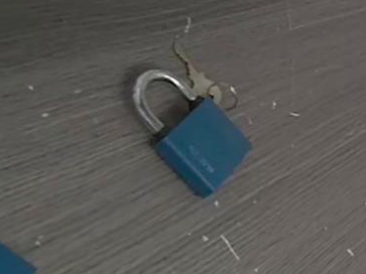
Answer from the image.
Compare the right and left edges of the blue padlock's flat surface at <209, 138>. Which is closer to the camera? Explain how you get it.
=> Normal (right, down, forward): (0.50, -0.41, -0.76)
Result: The left edge
